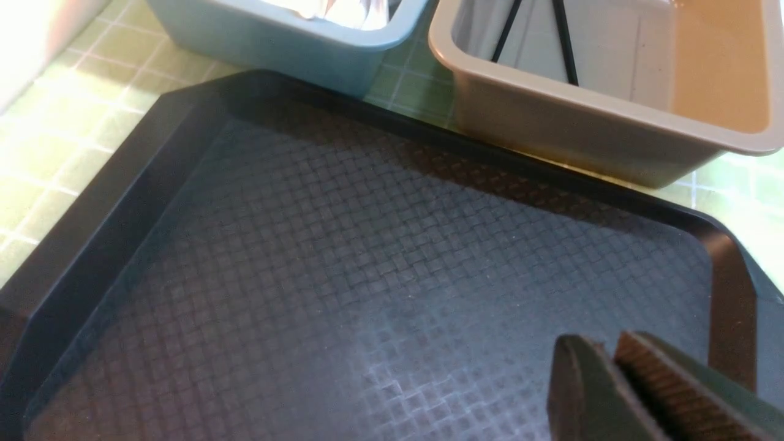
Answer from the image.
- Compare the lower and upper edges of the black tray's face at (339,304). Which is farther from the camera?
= upper
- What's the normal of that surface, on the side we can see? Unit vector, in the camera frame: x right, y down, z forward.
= (0.08, -0.53, -0.85)
